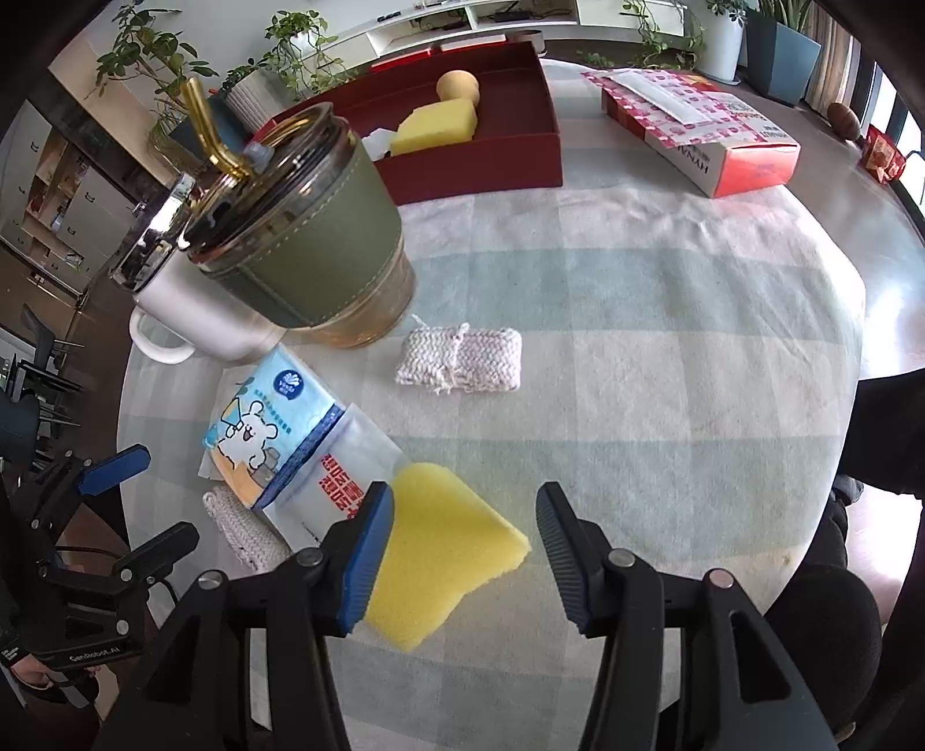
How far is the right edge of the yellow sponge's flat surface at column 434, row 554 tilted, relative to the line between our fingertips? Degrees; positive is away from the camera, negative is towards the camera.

-7

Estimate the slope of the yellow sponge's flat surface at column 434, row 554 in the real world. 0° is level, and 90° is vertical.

10°

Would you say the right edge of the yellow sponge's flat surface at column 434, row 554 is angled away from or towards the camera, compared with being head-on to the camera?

towards the camera

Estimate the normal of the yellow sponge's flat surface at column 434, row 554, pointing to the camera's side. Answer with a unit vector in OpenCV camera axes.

x=-0.12, y=-0.46, z=-0.88

